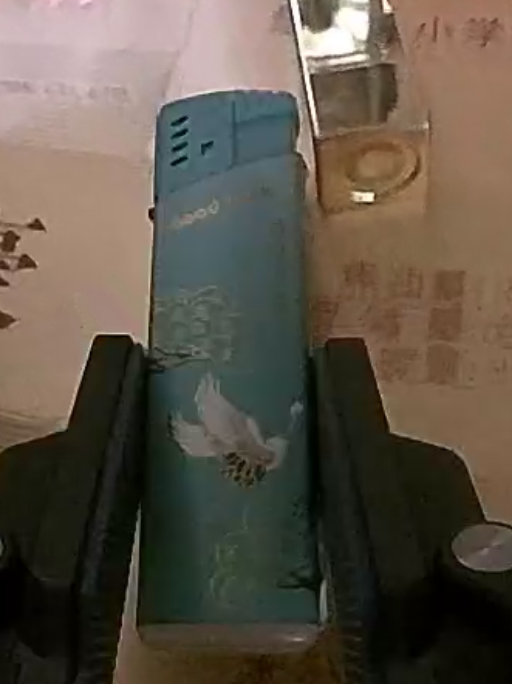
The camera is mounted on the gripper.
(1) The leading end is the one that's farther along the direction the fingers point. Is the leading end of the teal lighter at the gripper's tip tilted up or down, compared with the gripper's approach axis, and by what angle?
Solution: 33 deg up.
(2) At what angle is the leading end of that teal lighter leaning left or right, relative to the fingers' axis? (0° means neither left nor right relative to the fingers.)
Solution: 1 deg left.
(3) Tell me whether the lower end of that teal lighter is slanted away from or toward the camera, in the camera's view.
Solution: Toward.
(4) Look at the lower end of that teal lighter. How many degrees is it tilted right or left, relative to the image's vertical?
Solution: 0 deg.
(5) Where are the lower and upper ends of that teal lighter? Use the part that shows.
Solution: (226, 652) and (223, 92)
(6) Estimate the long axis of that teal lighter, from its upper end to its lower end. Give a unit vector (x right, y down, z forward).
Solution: x=0.02, y=0.88, z=-0.48
